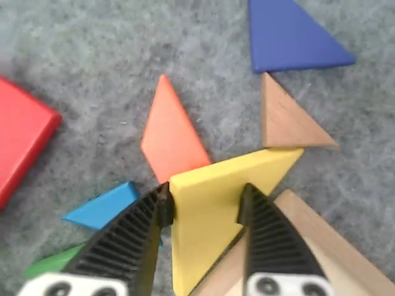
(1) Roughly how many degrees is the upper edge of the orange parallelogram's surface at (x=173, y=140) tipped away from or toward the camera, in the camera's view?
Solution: Toward the camera by 6 deg
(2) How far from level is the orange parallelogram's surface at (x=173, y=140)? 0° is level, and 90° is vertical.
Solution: 2 deg
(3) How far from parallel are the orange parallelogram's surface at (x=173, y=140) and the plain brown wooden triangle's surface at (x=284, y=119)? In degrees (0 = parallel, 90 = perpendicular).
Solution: 1 deg
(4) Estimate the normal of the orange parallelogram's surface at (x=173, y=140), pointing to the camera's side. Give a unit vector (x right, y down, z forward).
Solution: (0.00, 0.13, -0.99)
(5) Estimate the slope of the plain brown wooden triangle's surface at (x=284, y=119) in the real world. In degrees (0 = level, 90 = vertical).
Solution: 1 deg
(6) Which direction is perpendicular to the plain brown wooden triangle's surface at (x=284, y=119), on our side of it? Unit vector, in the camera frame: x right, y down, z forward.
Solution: (0.00, 0.11, -0.99)
